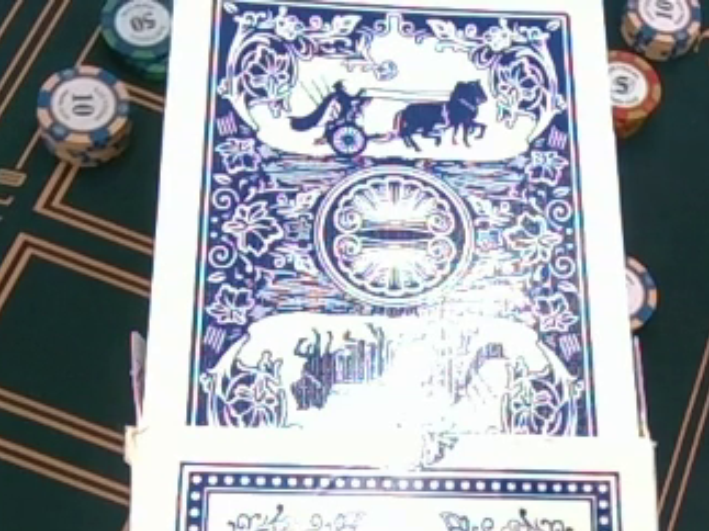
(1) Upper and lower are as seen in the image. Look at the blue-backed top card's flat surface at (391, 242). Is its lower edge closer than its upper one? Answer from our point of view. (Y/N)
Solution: Y
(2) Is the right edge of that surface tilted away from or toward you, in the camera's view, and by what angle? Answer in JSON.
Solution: {"direction": "away", "degrees": 2}
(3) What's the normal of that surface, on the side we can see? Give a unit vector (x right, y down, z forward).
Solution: x=-0.01, y=-0.53, z=-0.85
